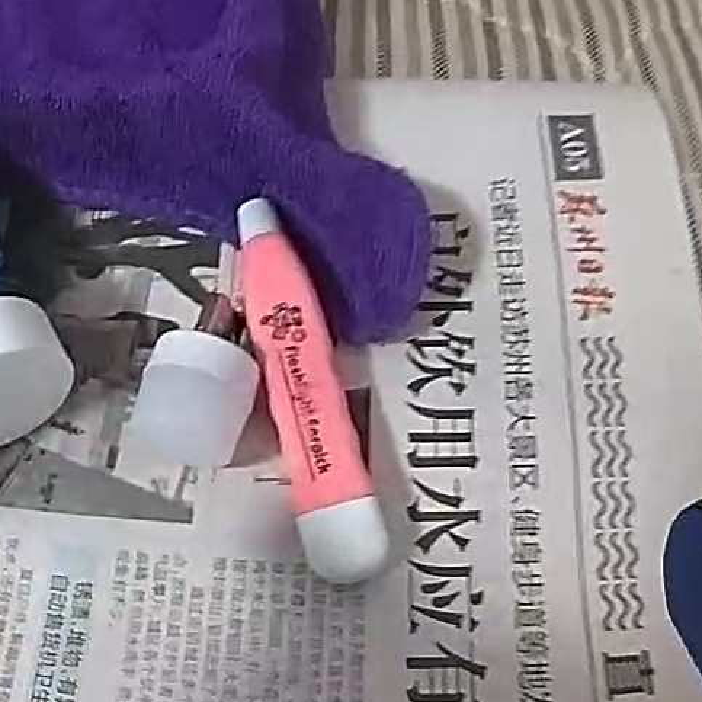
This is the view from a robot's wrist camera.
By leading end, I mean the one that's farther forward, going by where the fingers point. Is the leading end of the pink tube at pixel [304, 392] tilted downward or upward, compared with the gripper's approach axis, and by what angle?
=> 43 degrees up
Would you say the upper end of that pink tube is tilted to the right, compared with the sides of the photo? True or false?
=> false
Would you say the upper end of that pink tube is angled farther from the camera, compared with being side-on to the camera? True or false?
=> true
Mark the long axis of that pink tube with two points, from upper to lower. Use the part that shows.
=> [250, 201] and [358, 583]
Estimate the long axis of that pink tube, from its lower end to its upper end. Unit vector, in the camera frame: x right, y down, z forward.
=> (-0.28, -0.88, 0.39)
